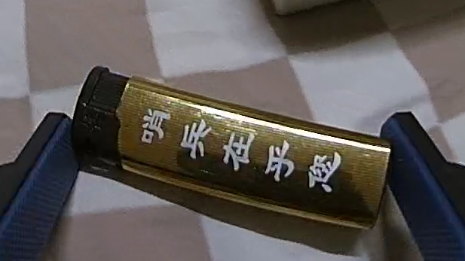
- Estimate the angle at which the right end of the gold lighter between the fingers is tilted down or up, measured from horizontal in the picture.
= 15 deg down
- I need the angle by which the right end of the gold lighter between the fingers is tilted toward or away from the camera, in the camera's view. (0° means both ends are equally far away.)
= 6 deg toward the camera
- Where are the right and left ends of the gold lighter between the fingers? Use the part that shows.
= (384, 189) and (75, 105)
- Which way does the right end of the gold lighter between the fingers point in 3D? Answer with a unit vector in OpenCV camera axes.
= [0.96, 0.26, -0.10]
